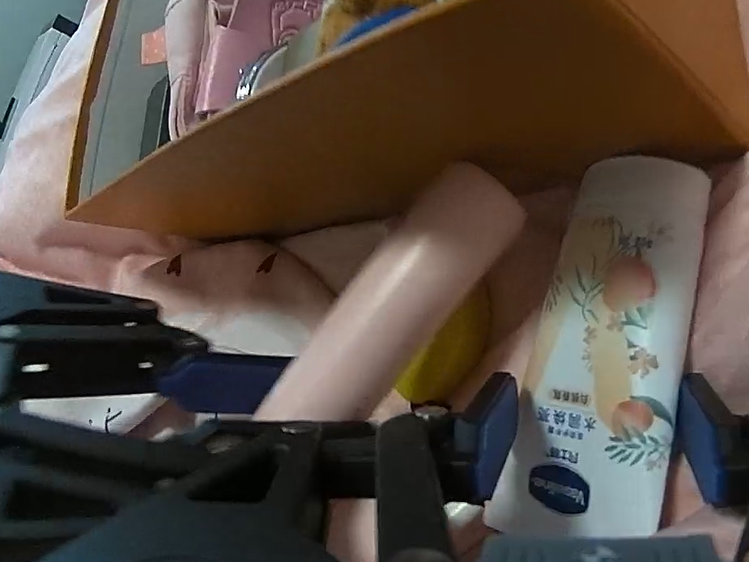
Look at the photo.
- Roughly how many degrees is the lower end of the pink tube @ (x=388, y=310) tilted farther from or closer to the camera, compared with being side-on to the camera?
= Farther by 2 degrees.
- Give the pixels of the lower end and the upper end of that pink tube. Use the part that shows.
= (x=283, y=440) and (x=499, y=184)
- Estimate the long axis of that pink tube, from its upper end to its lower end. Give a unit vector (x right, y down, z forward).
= [-0.66, 0.75, 0.00]
